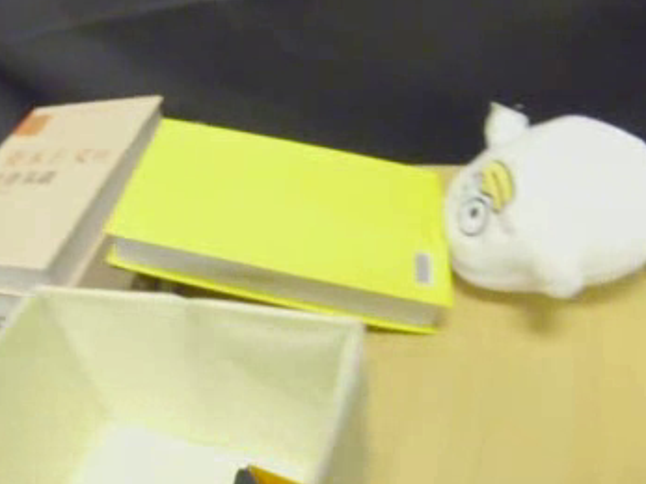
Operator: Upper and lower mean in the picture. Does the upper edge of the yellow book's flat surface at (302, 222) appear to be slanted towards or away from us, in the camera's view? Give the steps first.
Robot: Normal (right, down, forward): x=0.23, y=-0.65, z=-0.72
Result: away from us
